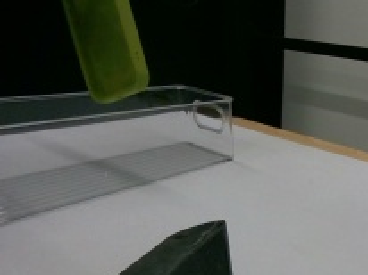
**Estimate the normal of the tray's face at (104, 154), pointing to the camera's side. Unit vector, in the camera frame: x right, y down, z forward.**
[0.57, 0.27, -0.78]

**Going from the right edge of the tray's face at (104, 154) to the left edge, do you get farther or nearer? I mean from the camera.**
Nearer.

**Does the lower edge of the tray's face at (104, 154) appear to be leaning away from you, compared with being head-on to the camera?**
Yes.

